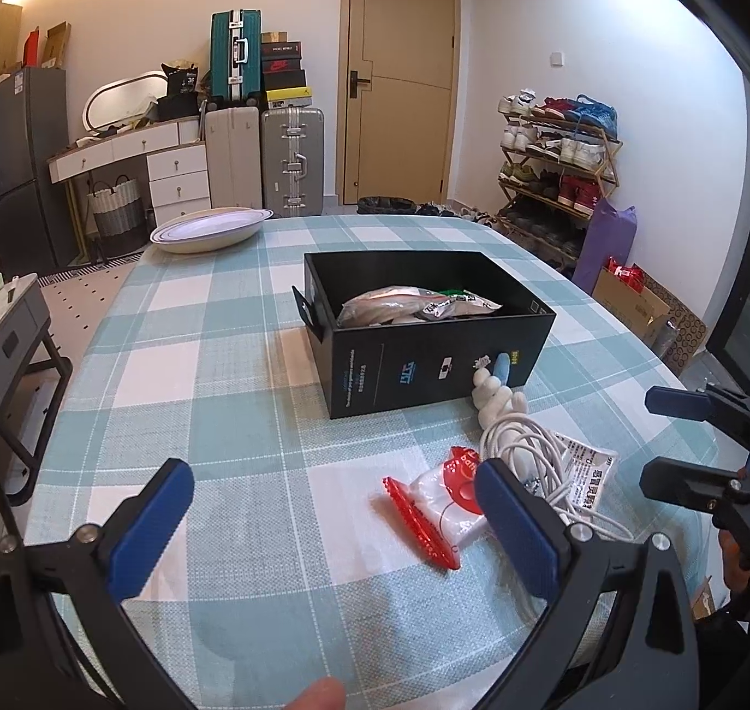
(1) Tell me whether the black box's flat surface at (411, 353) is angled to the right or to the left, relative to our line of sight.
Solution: Right.
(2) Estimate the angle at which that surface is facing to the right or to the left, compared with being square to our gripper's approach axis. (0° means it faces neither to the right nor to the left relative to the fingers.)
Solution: 13° right.
